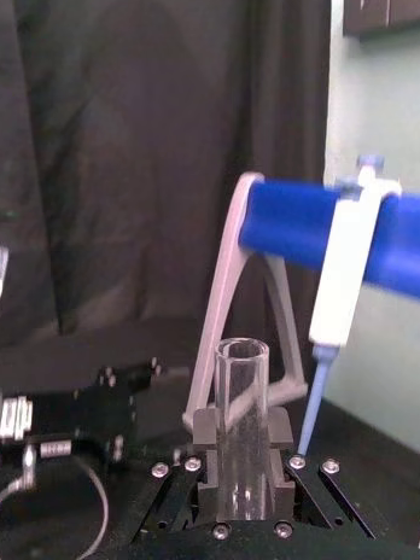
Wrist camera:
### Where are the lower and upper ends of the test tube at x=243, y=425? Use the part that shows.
x=242, y=521 and x=244, y=338

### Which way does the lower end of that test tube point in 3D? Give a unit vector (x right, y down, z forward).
[-0.01, 1.00, 0.05]

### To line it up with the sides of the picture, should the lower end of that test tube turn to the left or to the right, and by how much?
turn it 1° to the right

